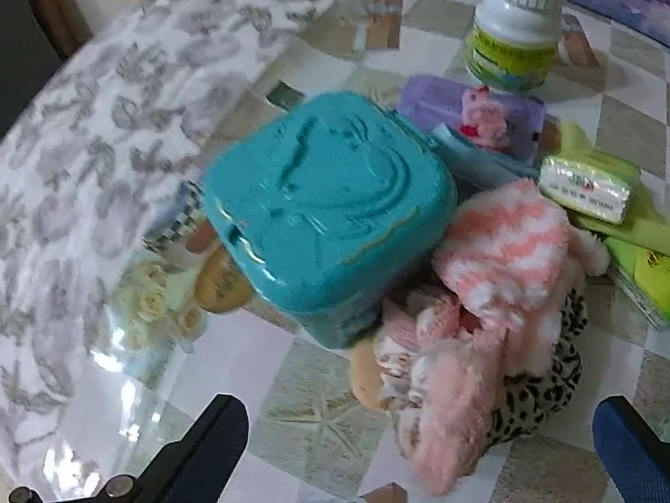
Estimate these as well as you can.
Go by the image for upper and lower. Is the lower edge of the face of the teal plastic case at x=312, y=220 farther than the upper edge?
no
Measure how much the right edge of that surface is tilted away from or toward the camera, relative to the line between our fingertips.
0°
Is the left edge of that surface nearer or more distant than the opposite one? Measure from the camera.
more distant
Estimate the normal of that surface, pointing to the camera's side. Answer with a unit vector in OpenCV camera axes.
[-0.17, -0.38, -0.91]
